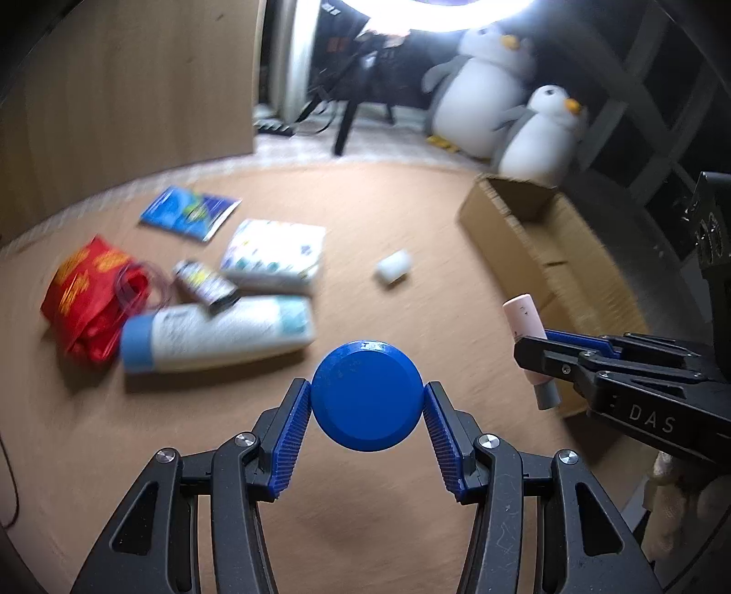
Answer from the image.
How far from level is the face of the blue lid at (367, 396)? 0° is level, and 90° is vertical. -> 12 degrees
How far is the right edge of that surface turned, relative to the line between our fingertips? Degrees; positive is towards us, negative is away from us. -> -4
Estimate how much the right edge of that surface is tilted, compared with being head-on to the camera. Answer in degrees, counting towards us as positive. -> -5
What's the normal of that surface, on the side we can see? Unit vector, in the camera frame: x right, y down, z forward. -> x=0.08, y=-0.39, z=-0.92
